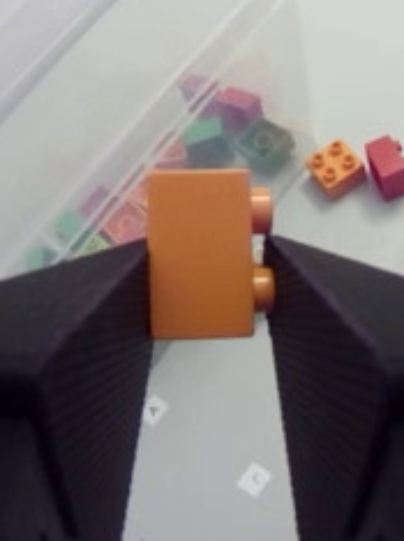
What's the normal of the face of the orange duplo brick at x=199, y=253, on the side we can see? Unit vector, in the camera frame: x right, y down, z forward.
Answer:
(0.01, 0.05, -1.00)
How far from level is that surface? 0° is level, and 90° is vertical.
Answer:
36 degrees
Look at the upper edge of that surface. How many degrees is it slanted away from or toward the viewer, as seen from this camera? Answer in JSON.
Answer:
{"direction": "toward", "degrees": 1}
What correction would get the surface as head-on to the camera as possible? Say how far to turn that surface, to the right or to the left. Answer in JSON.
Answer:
{"turn": "left", "degrees": 1}
